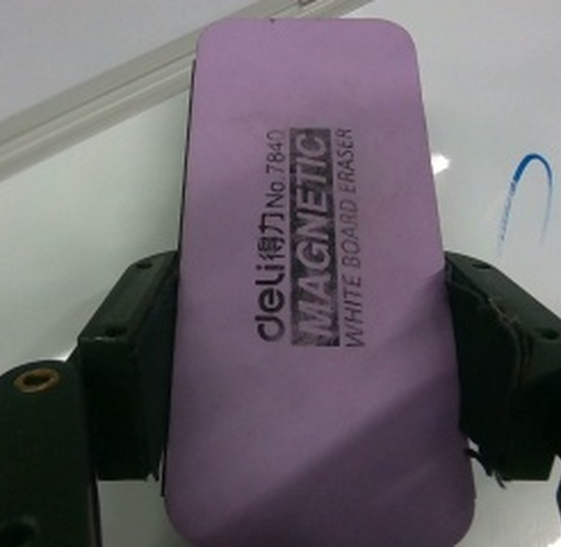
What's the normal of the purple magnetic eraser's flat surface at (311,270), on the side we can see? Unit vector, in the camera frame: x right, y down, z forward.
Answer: x=0.03, y=-0.33, z=-0.95
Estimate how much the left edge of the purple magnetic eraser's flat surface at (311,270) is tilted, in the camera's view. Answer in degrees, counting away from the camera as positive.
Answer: -5
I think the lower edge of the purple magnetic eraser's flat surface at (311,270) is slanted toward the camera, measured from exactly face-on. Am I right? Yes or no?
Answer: Yes
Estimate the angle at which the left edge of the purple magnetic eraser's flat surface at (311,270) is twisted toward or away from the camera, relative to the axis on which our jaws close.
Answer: Away from the camera by 1 degree
